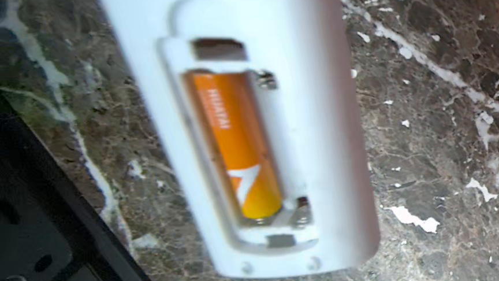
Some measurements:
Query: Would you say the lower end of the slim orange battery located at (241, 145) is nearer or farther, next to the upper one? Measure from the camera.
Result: Farther
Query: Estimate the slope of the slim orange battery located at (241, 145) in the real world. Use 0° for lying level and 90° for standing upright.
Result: 31°
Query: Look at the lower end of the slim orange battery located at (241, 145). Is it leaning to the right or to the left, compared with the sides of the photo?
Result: To the right
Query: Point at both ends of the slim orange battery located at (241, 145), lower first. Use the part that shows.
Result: (265, 218) and (216, 68)
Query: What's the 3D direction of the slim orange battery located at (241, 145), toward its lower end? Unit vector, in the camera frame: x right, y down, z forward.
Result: [0.23, 0.89, 0.40]
